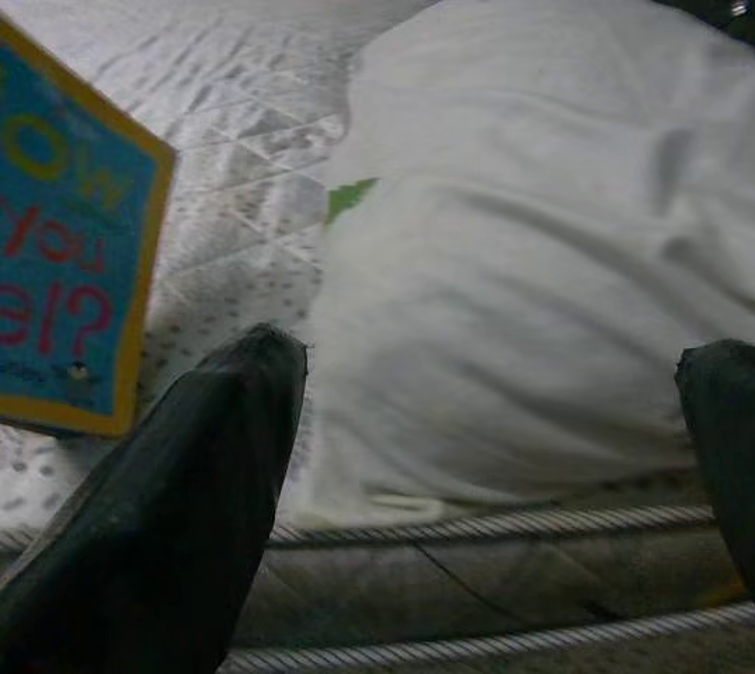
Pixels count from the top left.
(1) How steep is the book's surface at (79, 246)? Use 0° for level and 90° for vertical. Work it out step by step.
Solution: Normal (right, down, forward): [0.90, -0.14, -0.41]
Up: [-0.02, -0.77, -0.64]
Result: 69 deg.
